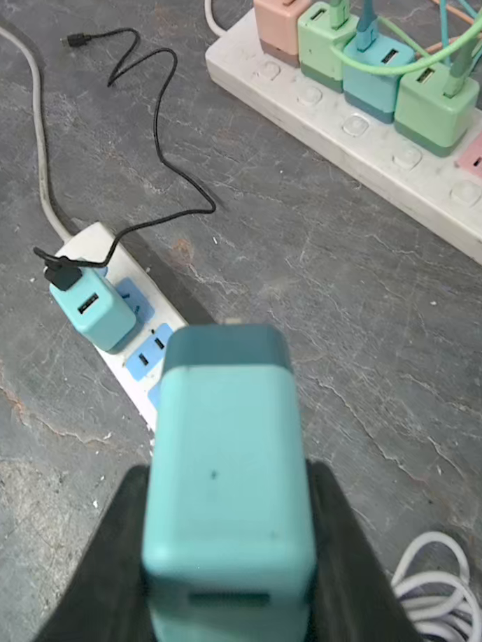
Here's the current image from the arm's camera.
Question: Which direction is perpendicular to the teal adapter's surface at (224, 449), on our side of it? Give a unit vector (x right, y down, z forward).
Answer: (-0.02, -0.66, -0.75)

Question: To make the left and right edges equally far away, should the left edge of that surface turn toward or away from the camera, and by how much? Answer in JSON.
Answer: {"turn": "toward", "degrees": 3}

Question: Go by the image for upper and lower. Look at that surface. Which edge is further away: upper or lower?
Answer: Upper.

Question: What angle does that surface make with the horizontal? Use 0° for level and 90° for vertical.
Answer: 25 degrees.

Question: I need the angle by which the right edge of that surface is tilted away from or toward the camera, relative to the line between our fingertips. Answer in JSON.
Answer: {"direction": "toward", "degrees": 3}

